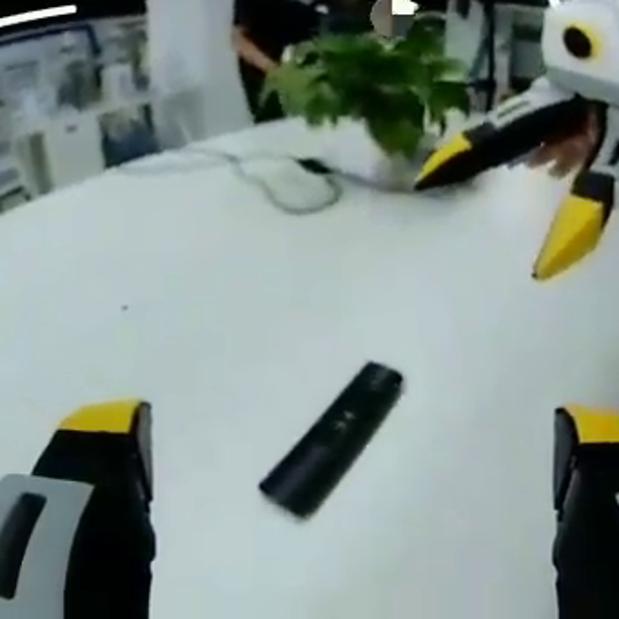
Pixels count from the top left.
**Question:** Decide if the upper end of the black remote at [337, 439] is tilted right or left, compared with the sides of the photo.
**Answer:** Right

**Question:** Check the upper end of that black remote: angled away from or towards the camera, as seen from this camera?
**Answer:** Away

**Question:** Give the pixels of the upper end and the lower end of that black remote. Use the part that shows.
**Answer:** [392, 368] and [279, 506]

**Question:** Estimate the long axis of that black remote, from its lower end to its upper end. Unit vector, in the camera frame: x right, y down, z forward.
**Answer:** (0.61, -0.53, 0.59)

